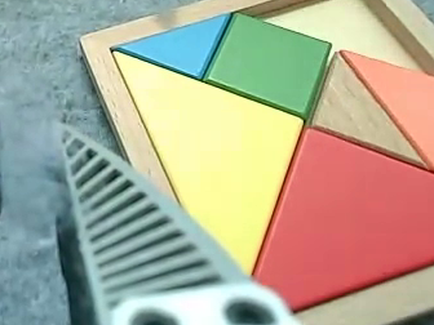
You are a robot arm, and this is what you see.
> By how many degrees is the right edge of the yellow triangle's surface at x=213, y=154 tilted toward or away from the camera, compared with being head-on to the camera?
8° away from the camera.
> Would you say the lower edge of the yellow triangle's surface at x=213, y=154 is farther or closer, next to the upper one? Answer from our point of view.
Closer.
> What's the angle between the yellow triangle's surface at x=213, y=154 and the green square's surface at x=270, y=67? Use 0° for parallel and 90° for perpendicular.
0°.
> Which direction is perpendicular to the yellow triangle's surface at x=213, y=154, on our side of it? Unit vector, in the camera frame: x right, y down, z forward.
[0.12, -0.45, -0.89]
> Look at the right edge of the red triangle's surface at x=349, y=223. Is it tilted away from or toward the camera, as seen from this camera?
Away from the camera.
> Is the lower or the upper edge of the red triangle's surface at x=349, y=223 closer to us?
The lower edge.
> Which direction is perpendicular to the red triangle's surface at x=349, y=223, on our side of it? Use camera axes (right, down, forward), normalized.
[0.14, -0.44, -0.89]
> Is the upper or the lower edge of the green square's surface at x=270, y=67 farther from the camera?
The upper edge.
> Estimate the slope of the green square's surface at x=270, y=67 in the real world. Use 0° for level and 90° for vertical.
0°.
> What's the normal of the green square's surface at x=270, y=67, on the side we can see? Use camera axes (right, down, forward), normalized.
[0.13, -0.45, -0.88]
